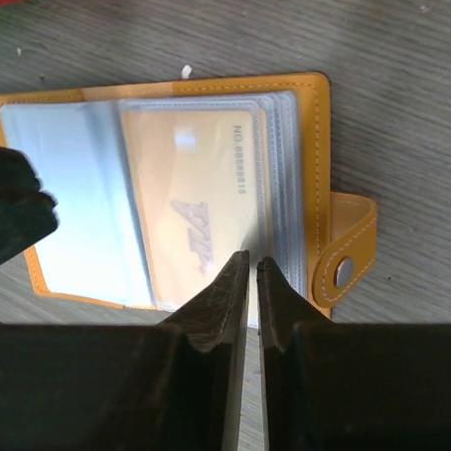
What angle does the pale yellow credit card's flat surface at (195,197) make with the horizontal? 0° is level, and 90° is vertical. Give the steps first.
Normal (right, down, forward): (-0.43, 0.39, -0.82)
Up: (-0.40, 0.39, -0.83)
Result: 2 degrees
